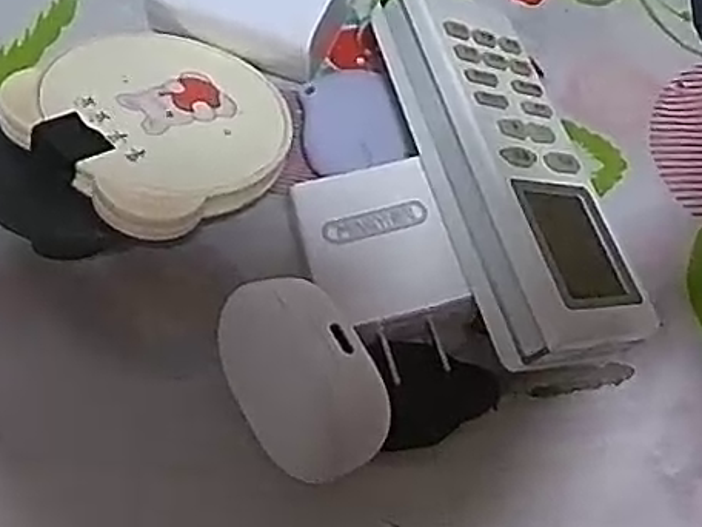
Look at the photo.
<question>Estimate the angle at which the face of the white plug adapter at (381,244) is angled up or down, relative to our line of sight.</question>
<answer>22° up</answer>
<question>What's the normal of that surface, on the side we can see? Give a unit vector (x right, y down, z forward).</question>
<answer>[0.02, -0.36, -0.93]</answer>
